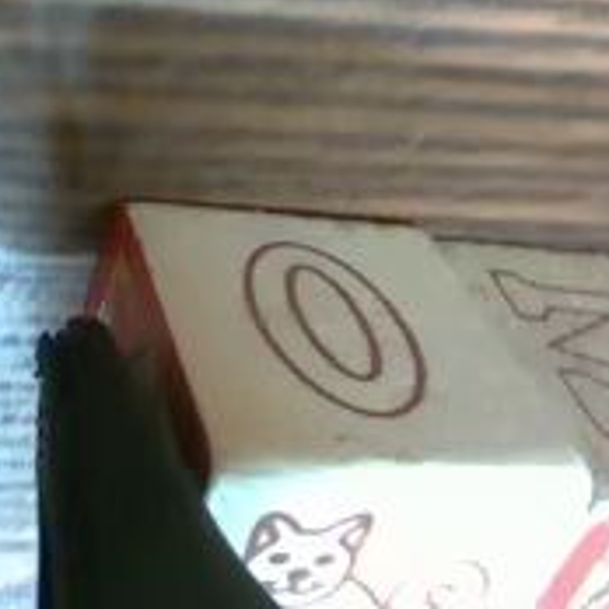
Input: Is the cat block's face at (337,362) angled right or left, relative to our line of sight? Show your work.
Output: Normal (right, down, forward): [0.30, -0.75, -0.59]
Result: right
